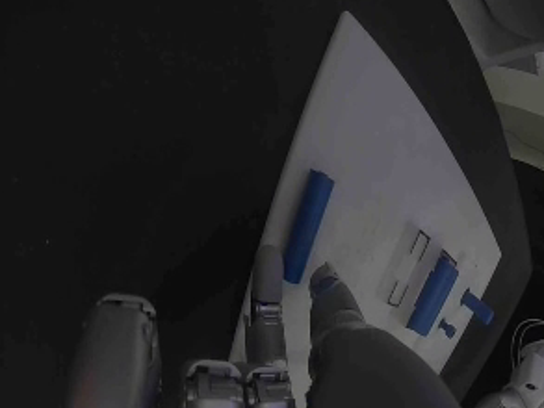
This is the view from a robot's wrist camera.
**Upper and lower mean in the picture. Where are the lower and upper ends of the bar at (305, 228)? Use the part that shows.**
(288, 282) and (323, 172)

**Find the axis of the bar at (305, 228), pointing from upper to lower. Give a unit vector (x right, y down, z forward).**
(-0.32, 0.94, 0.09)

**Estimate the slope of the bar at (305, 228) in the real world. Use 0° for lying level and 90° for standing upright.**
0 degrees

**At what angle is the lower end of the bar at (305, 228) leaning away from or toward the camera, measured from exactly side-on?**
7 degrees away

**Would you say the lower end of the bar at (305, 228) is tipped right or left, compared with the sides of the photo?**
left

